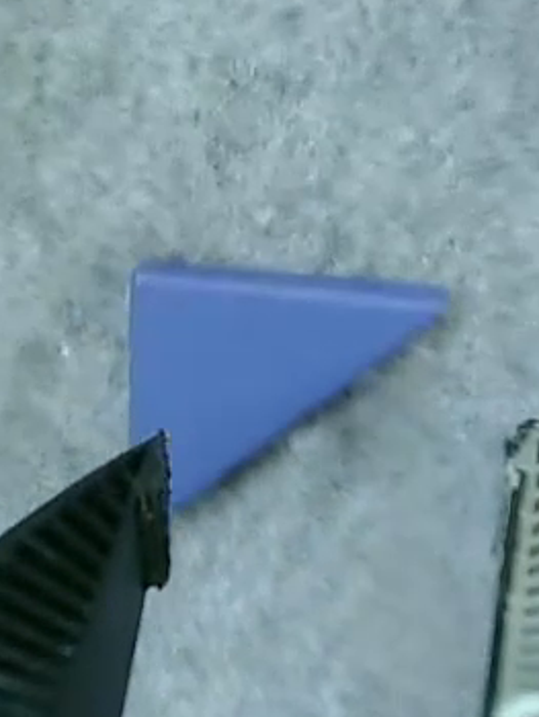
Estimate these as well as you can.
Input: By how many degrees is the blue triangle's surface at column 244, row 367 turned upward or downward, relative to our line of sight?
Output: Downward by 23 deg.
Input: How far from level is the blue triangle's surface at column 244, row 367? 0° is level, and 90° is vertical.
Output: 2 deg.
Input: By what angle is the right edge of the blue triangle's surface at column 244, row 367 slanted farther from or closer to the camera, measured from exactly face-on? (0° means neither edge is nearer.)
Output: Closer to the camera by 9 deg.
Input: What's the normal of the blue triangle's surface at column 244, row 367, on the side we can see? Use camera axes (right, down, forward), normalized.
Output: (-0.11, 0.38, -0.92)
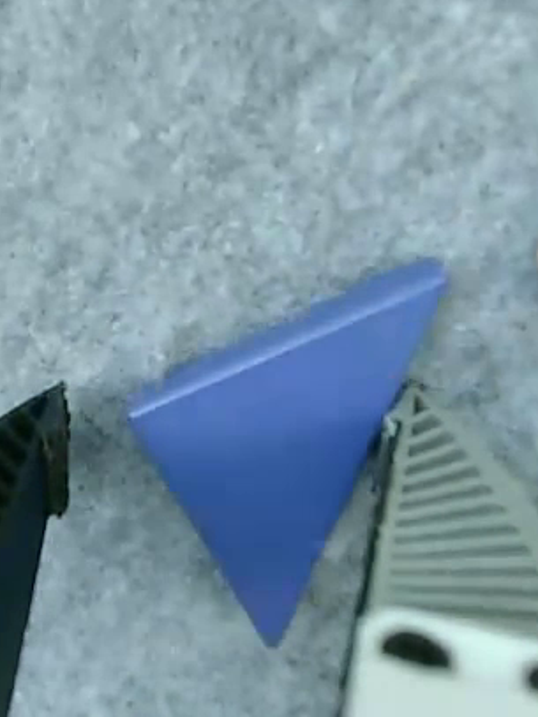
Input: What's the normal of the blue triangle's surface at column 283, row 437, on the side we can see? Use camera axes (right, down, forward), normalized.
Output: (0.10, 0.48, -0.87)
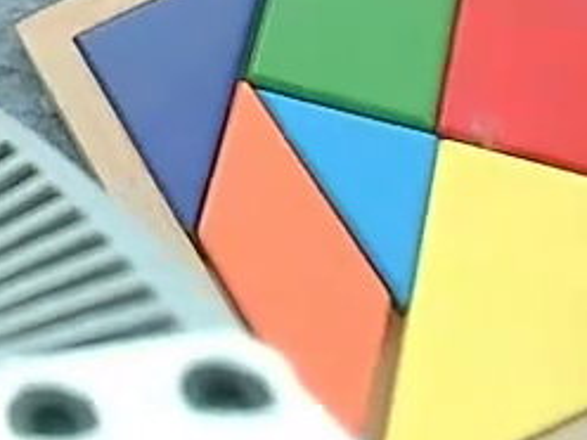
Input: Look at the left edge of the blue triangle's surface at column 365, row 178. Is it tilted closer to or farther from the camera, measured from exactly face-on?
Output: Closer to the camera.
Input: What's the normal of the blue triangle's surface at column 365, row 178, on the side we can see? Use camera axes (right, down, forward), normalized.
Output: (0.09, -0.24, -0.97)
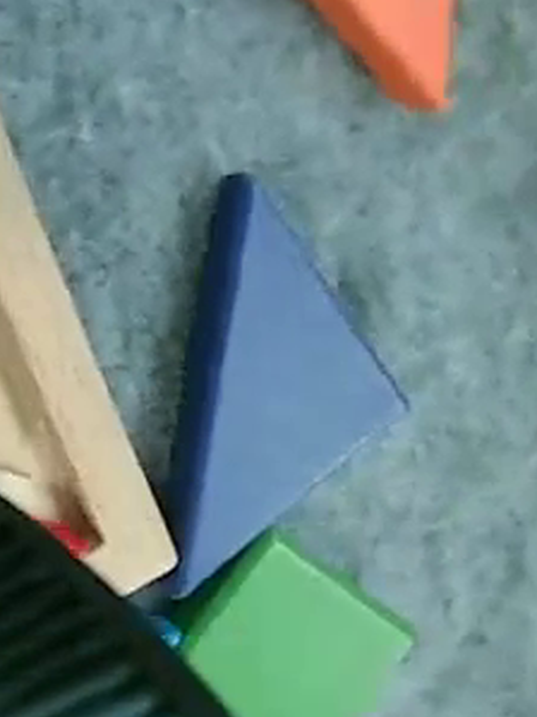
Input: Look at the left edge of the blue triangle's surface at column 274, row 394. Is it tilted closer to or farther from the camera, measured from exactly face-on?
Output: Closer to the camera.
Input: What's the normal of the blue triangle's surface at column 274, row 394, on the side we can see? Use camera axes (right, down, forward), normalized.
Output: (0.50, 0.24, -0.83)
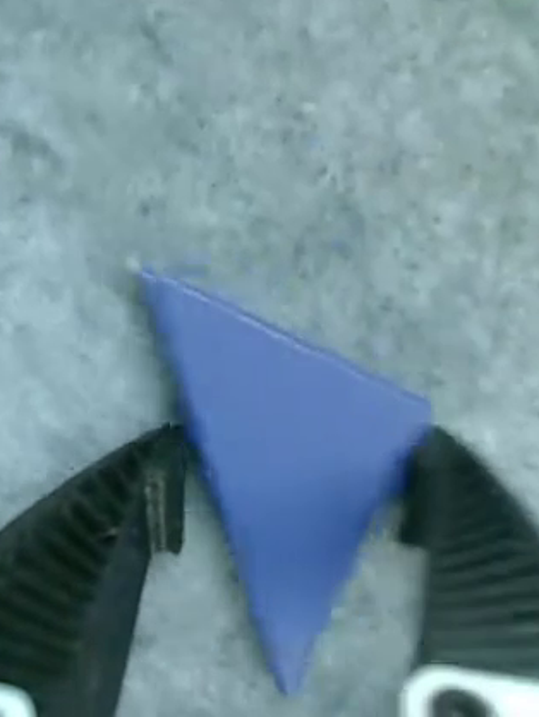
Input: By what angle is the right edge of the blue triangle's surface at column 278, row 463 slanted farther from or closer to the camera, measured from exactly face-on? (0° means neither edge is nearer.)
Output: Farther from the camera by 3 deg.
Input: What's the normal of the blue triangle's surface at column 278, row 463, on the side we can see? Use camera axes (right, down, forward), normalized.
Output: (0.05, 0.08, -1.00)
